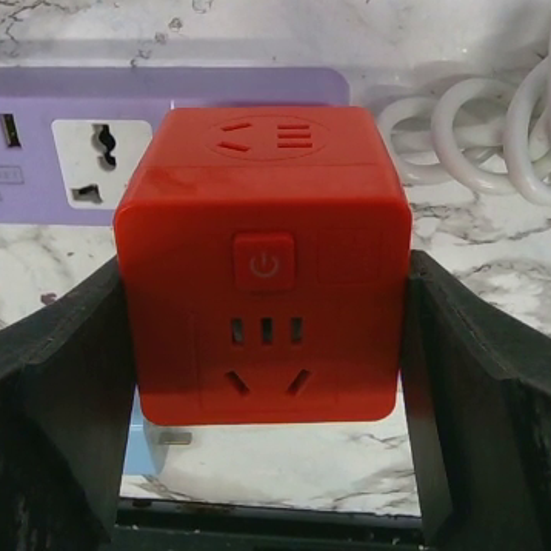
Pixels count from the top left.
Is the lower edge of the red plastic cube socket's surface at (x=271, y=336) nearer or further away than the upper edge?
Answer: Further away
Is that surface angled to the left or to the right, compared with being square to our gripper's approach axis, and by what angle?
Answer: 4 degrees right
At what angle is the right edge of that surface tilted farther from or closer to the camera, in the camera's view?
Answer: 1 degree farther
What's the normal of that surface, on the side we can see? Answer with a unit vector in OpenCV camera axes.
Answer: x=0.02, y=0.52, z=-0.85
